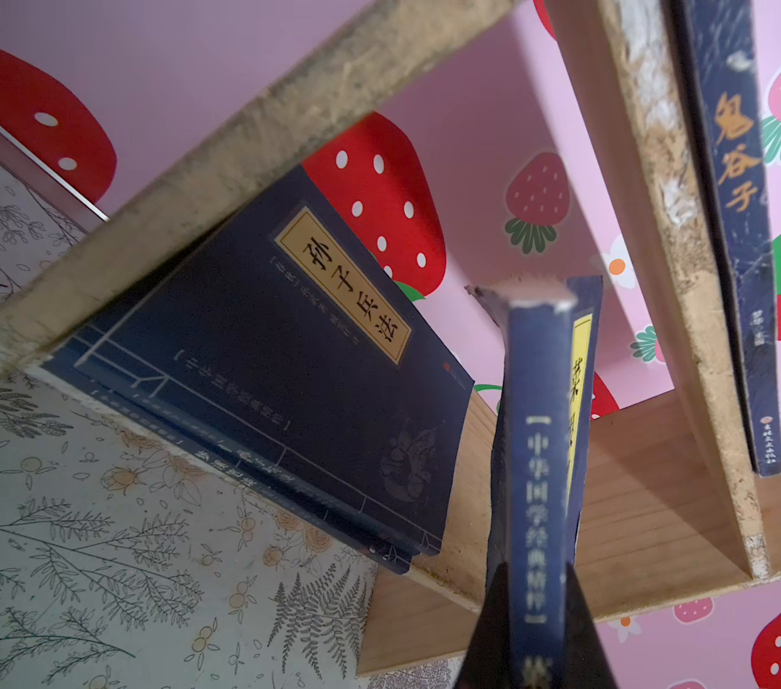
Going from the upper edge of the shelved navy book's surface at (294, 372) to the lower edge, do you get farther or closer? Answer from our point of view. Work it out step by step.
Normal (right, down, forward): x=0.73, y=-0.21, z=-0.65
Result: closer
